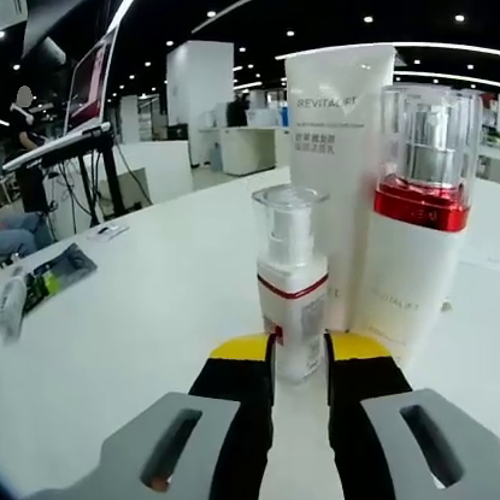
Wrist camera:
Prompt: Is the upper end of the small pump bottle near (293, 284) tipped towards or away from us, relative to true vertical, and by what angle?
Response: Away from us by 7 deg

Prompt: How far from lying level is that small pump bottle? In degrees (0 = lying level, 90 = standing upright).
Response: 83 deg

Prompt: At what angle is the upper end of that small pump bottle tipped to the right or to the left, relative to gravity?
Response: To the left by 2 deg

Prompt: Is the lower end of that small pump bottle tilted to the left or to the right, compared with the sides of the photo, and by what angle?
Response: To the right by 4 deg

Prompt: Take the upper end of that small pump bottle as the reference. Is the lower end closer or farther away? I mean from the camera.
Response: Farther away

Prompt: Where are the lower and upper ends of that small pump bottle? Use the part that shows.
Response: (299, 382) and (287, 184)

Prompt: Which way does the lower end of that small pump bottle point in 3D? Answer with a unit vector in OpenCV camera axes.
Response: (0.11, 0.92, 0.38)

